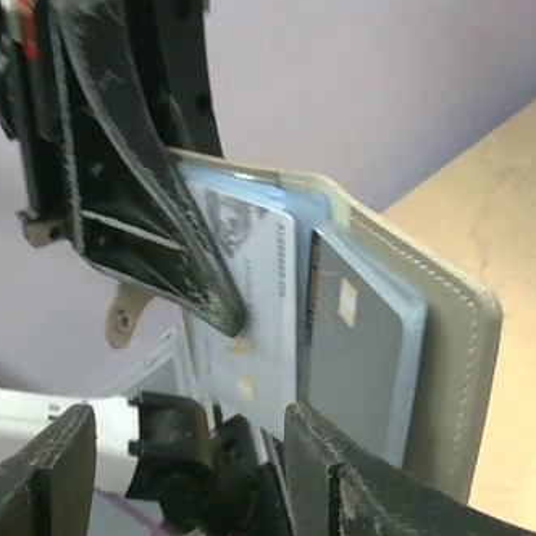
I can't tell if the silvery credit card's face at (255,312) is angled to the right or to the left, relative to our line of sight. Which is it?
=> Left.
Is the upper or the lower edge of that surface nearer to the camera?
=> Upper.
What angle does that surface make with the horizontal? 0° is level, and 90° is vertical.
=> 53°.
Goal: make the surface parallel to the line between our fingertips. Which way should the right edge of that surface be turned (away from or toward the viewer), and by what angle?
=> Turn it away from the viewer by 53°.
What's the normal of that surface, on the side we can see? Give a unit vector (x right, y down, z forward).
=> (-0.73, 0.29, -0.62)
